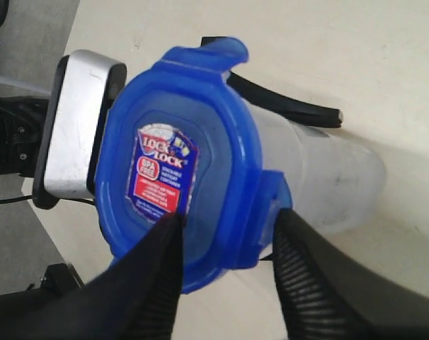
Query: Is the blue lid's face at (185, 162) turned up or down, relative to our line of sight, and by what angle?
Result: Down by 2 deg
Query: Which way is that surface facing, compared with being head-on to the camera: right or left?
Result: Left
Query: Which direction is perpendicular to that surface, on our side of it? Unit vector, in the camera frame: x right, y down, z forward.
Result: (-0.65, 0.05, -0.76)
